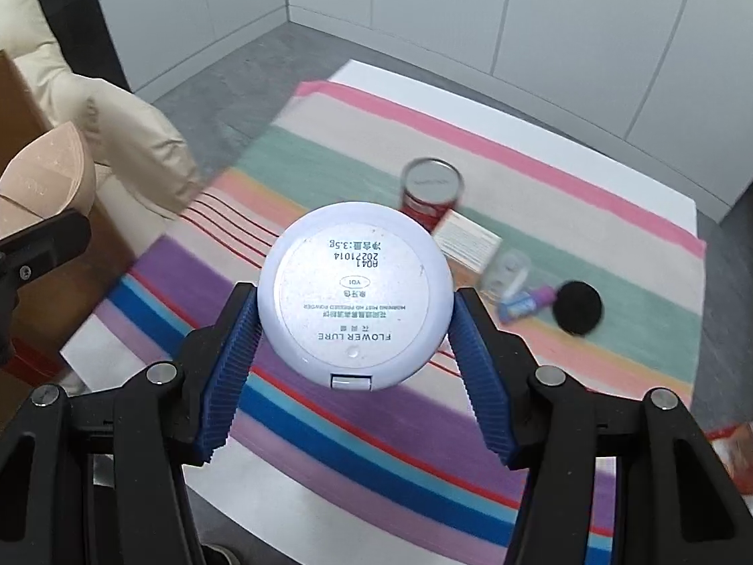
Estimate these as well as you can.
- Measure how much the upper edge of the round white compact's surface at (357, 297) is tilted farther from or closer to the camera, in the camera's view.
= farther by 10°
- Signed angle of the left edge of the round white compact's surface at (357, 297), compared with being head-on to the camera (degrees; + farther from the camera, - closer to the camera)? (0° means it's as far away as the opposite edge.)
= 2
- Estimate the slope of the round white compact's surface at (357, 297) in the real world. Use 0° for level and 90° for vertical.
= 15°
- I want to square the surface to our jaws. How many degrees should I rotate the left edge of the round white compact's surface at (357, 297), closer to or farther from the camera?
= turn it closer to the camera by 3°
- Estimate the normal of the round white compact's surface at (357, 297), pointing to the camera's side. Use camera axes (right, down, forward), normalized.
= (0.00, -0.22, -0.98)
